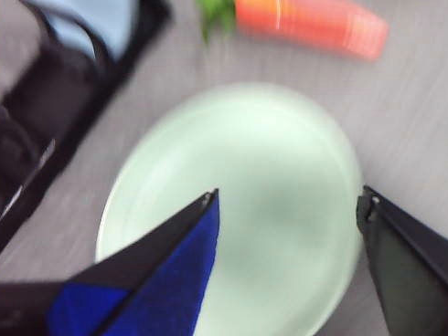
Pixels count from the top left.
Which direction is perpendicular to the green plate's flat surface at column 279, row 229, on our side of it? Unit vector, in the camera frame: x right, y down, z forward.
(-0.43, -0.30, -0.85)
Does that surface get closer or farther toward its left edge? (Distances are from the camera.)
farther
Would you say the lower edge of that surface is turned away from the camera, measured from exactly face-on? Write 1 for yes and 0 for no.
0
